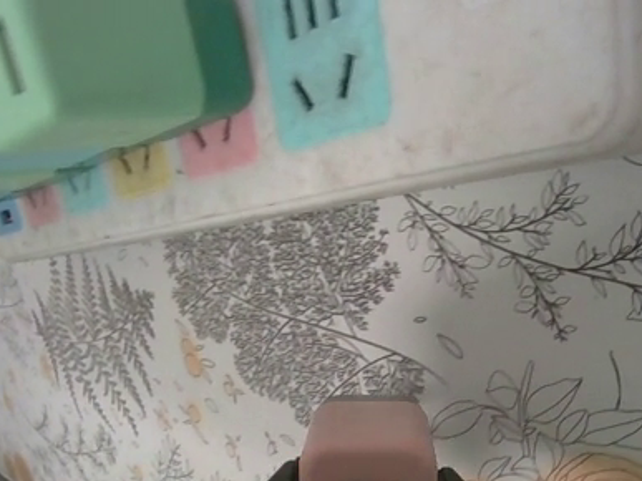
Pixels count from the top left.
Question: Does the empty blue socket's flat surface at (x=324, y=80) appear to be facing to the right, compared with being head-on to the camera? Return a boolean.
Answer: false

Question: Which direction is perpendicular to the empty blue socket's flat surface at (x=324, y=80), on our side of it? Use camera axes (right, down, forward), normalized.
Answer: (-0.75, 0.16, -0.65)

